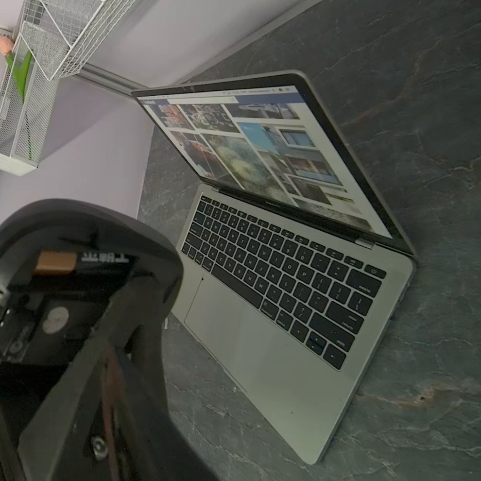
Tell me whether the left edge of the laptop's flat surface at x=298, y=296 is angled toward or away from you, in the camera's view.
Away.

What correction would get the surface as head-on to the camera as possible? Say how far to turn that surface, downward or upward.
Turn it down by 10°.

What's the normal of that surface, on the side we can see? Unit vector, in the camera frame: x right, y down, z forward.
x=-0.70, y=-0.21, z=-0.69

